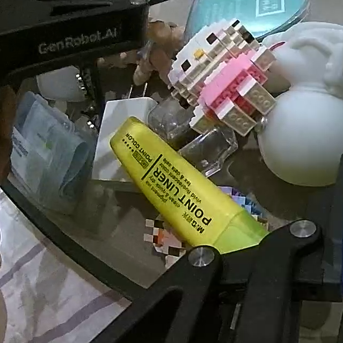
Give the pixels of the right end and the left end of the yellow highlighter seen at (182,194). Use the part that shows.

(253,252) and (119,128)

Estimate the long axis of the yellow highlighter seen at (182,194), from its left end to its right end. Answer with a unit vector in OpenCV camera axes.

(0.61, 0.54, -0.57)

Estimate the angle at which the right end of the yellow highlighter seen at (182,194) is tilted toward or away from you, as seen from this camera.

34 deg toward

